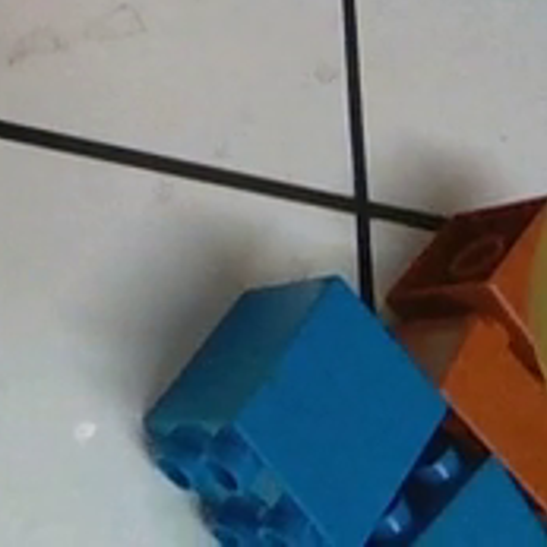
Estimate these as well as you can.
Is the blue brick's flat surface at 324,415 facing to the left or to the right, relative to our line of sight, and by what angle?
37° to the right
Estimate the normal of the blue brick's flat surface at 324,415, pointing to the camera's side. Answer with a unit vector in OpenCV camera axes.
x=0.58, y=-0.12, z=-0.81
